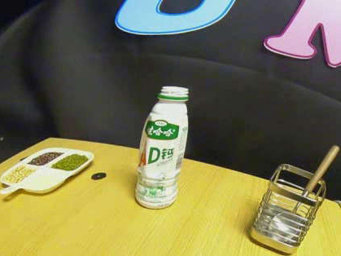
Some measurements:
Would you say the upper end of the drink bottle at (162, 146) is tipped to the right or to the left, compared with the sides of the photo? Right
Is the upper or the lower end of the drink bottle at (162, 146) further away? Lower
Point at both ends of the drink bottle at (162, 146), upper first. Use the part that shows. (176, 86) and (153, 208)
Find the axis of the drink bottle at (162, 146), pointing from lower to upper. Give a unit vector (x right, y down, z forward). x=0.15, y=-0.98, z=-0.13
